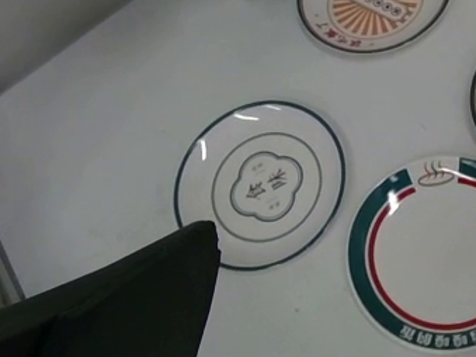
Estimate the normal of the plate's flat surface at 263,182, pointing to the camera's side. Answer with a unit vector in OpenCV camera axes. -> x=-0.40, y=-0.35, z=-0.85
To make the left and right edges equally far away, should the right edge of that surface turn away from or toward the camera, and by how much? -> turn it 23 degrees away from the camera
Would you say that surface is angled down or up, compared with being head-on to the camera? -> up
